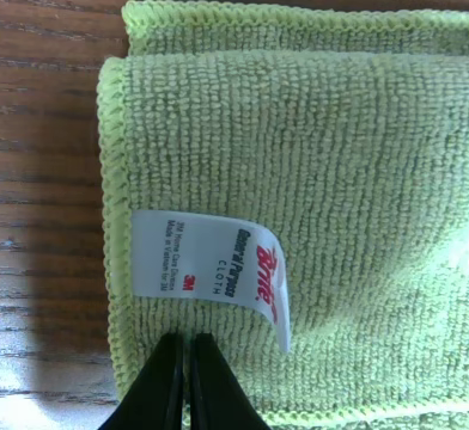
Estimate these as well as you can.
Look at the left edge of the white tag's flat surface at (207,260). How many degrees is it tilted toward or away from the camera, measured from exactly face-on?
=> Toward by 3°.
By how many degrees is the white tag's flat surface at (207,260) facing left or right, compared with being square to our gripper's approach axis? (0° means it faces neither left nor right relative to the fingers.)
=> Left by 1°.
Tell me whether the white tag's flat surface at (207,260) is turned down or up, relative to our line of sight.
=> Down.
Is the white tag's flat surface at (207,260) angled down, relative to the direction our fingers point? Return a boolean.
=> False
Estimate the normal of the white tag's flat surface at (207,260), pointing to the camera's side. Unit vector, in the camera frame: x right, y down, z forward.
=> [0.11, 0.28, -0.95]
